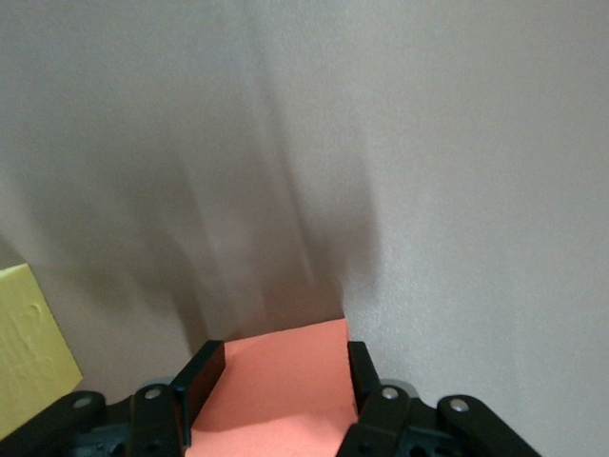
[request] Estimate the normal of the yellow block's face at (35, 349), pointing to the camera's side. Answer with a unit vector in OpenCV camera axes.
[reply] x=0.97, y=-0.24, z=-0.06
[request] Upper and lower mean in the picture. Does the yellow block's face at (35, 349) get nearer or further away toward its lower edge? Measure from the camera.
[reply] nearer
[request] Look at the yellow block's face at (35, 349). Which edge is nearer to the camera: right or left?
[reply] left
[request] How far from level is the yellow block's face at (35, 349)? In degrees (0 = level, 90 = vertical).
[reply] 89°
